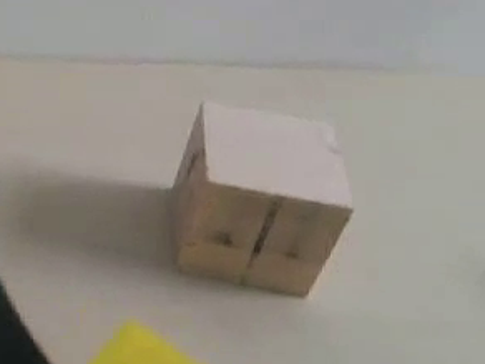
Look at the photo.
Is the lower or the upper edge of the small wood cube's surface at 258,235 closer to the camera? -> Upper.
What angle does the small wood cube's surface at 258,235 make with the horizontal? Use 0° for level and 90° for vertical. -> 89 degrees.
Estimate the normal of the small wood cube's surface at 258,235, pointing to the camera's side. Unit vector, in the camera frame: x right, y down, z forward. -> (0.05, 0.67, -0.74)
